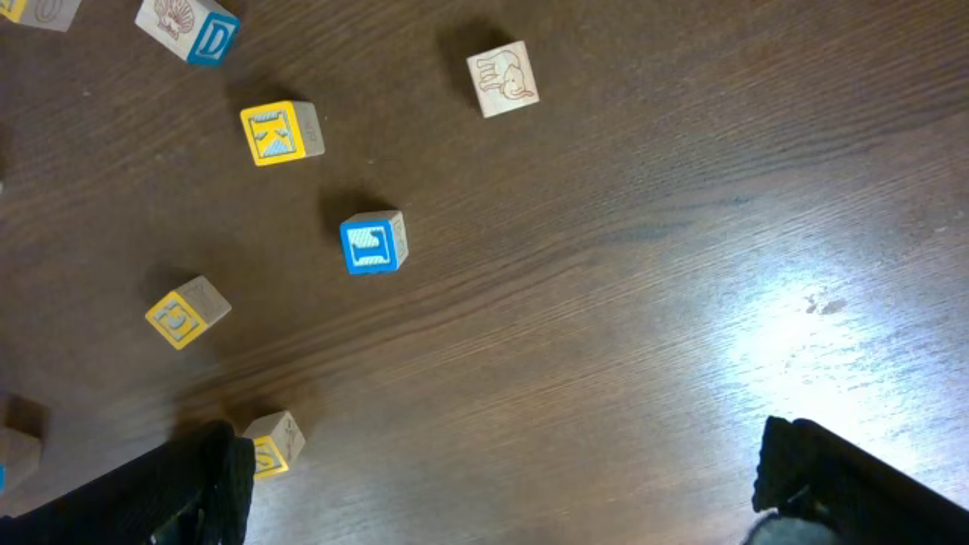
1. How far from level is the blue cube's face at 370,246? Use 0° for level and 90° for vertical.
1 degree
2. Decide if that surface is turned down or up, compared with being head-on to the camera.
down
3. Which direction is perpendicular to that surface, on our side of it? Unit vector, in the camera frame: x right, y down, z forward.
[-0.06, 0.33, -0.94]
